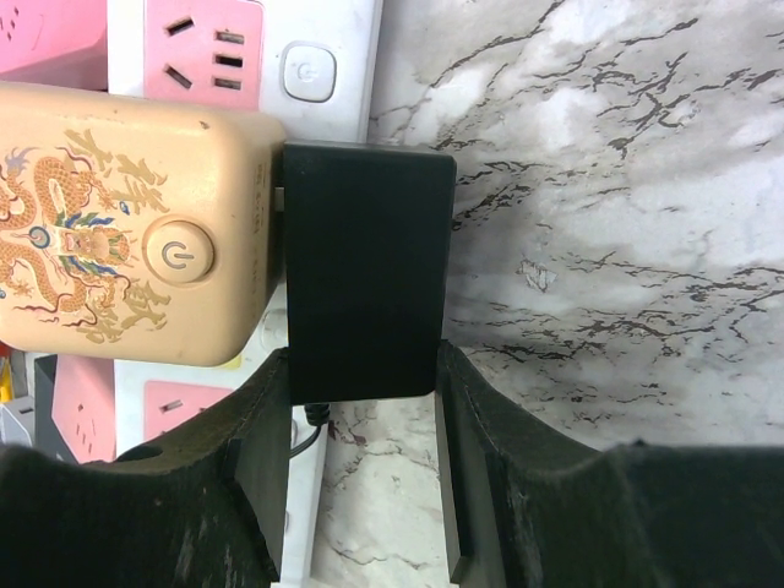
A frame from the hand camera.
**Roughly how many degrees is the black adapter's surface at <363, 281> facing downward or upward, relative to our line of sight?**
20 degrees down

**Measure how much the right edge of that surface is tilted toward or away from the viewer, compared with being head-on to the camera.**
7 degrees away

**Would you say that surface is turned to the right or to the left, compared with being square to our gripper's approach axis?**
right

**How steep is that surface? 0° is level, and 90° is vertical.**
47 degrees

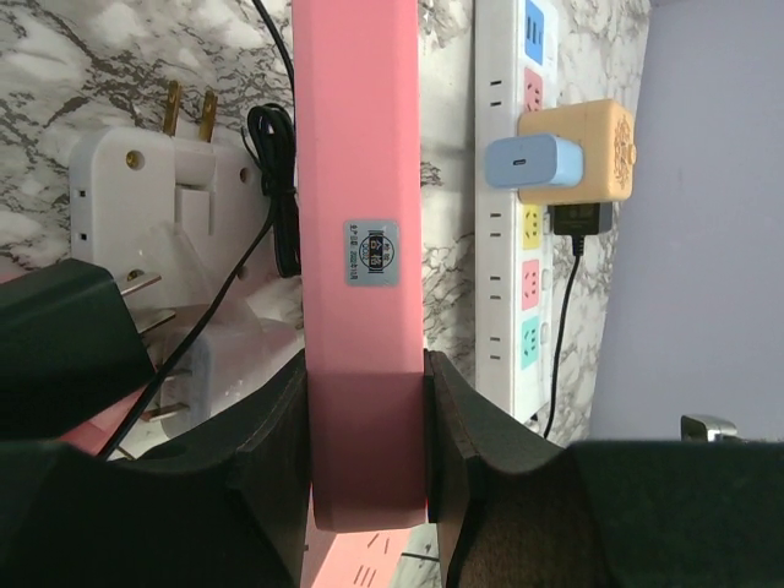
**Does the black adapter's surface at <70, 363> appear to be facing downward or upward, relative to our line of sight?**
down

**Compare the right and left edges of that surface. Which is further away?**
right

